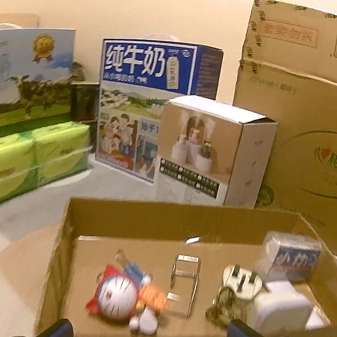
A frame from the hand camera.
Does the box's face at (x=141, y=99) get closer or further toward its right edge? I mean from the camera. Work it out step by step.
Normal (right, down, forward): [-0.56, 0.22, -0.80]
Result: closer
